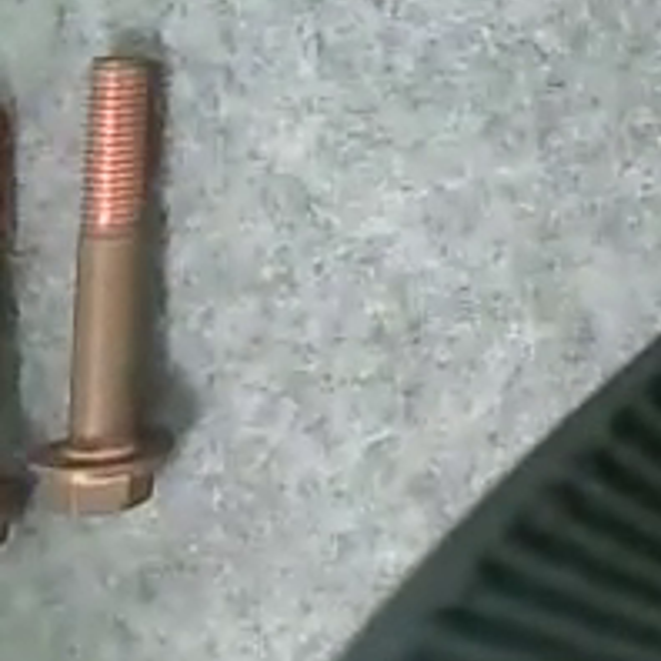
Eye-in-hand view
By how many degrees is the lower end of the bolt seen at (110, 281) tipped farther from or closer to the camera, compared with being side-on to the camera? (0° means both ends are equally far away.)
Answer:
11° farther
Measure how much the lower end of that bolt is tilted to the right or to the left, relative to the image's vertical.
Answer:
3° left
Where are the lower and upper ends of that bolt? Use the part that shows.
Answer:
(100, 513) and (122, 58)
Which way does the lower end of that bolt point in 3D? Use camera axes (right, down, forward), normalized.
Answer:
(-0.01, 0.98, 0.21)
